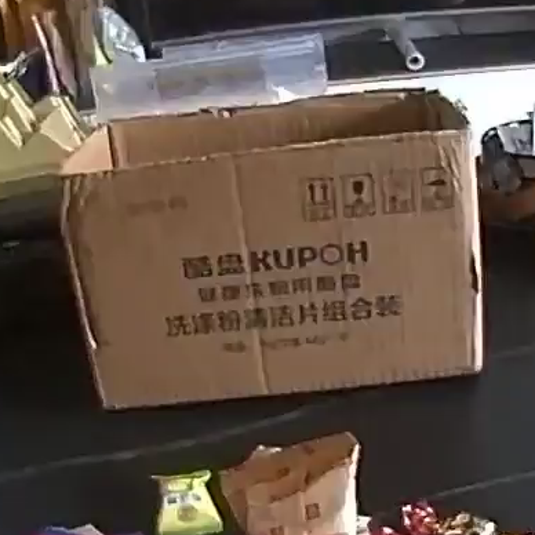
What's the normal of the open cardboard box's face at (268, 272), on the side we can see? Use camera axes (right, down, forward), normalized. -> (-0.04, 0.40, -0.92)
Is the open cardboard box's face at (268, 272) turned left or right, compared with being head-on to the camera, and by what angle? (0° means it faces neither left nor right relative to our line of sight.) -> Left by 3 deg
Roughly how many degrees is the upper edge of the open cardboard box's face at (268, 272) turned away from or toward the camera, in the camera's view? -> Toward the camera by 24 deg
